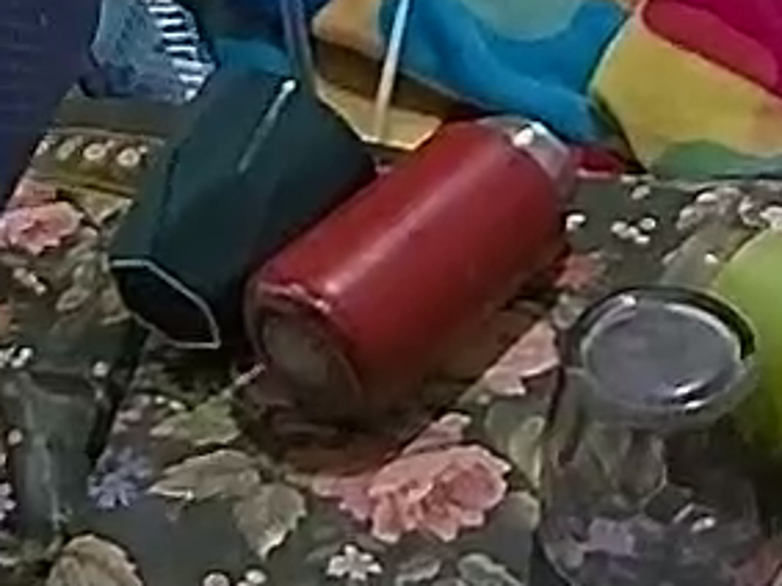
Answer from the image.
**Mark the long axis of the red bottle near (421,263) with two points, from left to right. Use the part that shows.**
(275,380) and (565,143)

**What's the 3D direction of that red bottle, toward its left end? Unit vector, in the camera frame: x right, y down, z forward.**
(-0.65, 0.56, -0.51)

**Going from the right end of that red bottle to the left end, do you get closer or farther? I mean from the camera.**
Closer.

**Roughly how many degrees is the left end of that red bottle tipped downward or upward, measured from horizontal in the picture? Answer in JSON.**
{"direction": "down", "degrees": 39}

